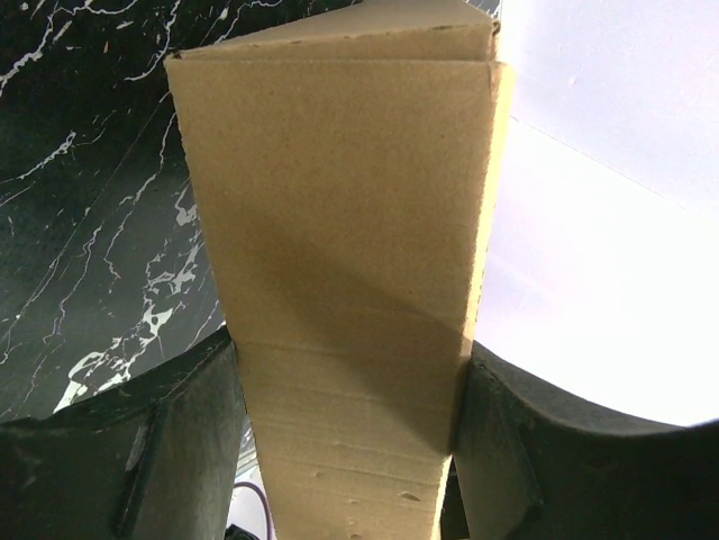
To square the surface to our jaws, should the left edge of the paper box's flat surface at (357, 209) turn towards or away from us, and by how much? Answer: Turn it towards us by 12°
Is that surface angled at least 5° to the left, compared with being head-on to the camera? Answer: Yes
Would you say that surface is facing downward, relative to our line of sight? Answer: Yes
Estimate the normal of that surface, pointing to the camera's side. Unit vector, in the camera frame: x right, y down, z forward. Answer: x=-0.20, y=0.53, z=-0.82
